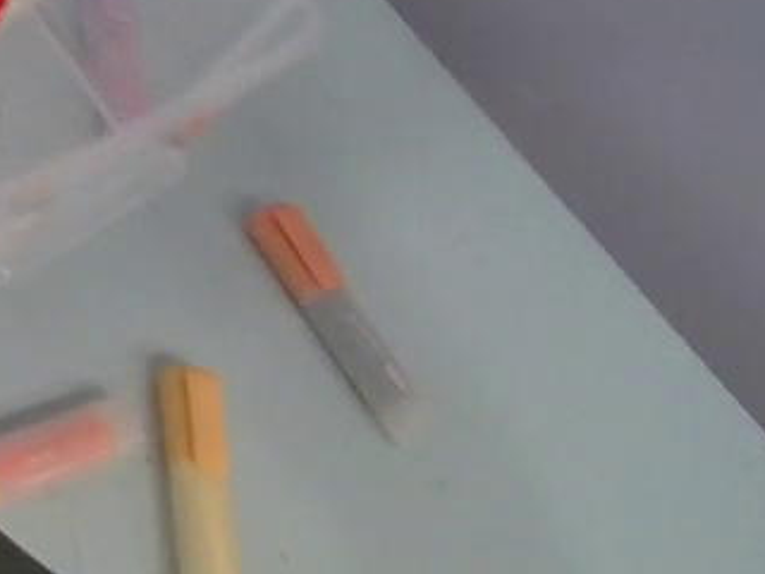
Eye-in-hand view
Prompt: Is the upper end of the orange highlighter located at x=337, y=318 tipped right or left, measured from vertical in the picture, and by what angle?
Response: left by 33°

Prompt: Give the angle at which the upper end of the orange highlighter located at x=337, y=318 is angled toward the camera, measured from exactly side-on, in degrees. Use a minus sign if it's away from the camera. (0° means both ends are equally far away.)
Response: 2

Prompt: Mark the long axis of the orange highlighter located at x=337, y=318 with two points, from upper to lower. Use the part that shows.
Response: x=265, y=205 and x=414, y=438

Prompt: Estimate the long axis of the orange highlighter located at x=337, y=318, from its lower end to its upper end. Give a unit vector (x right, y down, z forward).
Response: [-0.51, -0.86, -0.03]

